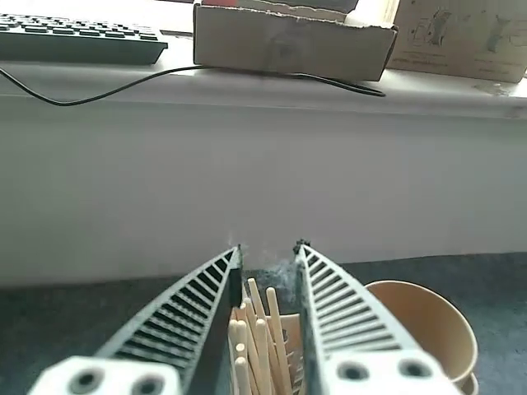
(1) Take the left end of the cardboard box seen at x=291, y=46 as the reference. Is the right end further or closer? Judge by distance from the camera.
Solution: further
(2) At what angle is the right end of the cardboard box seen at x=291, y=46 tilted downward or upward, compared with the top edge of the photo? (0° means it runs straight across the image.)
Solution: 7° downward
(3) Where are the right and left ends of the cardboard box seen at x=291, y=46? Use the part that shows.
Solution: x=391, y=57 and x=193, y=34
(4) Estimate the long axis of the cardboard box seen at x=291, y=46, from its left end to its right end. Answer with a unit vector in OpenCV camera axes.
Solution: [0.98, 0.04, 0.17]
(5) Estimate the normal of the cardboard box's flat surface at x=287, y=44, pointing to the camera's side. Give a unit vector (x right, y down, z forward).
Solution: [0.10, 0.67, -0.73]
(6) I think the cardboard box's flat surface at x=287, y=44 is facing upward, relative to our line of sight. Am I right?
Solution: nope
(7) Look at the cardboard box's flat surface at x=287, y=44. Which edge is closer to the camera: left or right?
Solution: the left edge
